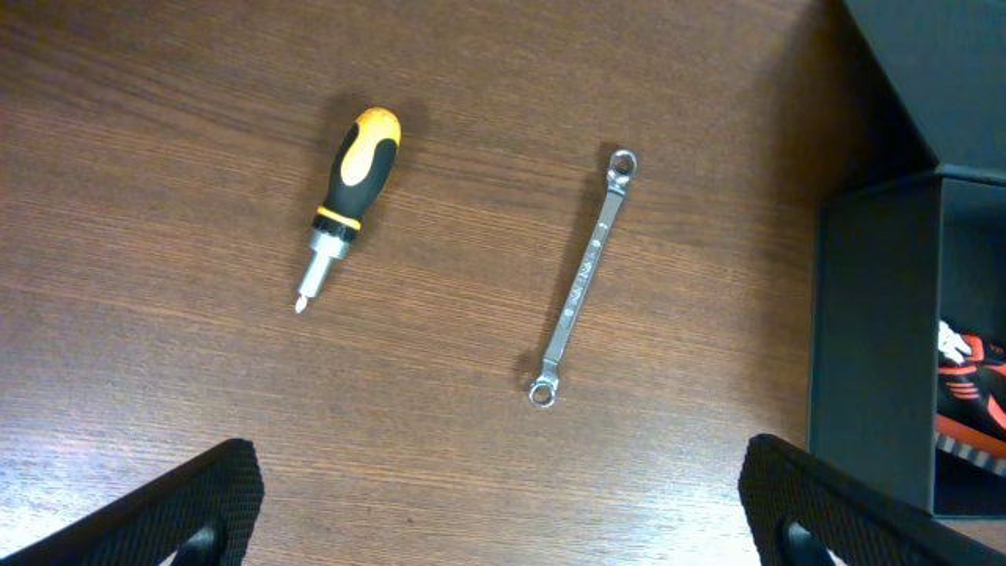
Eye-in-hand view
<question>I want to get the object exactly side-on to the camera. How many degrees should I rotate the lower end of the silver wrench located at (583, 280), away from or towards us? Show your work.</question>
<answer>Ends: lower (535, 405); upper (631, 151)
Axis, upper to lower (right, down, forward): (-0.36, 0.93, -0.05)
Result: turn it away from us by 7 degrees</answer>
